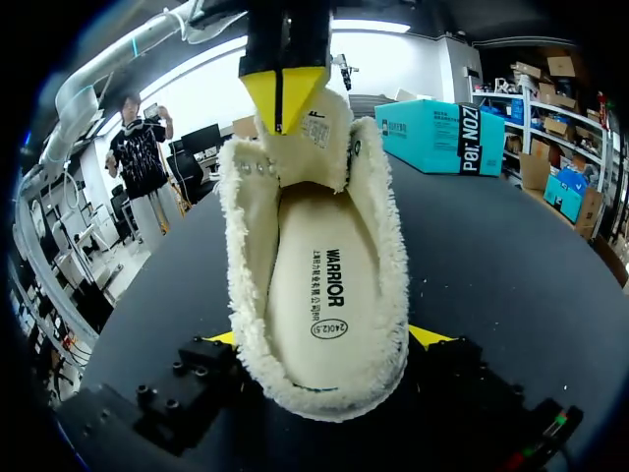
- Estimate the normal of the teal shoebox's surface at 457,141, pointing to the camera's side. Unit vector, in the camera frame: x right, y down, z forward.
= x=-0.02, y=0.55, z=-0.84
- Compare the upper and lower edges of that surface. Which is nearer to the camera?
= Upper
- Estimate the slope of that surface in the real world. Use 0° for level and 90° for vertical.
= 89°
